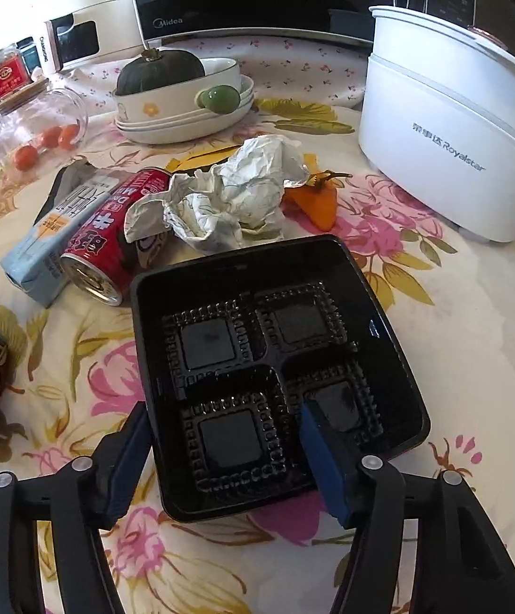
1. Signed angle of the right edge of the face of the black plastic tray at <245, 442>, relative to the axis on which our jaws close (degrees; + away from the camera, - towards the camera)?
-2
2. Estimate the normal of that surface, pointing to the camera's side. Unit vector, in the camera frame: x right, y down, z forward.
x=0.06, y=-0.50, z=-0.87
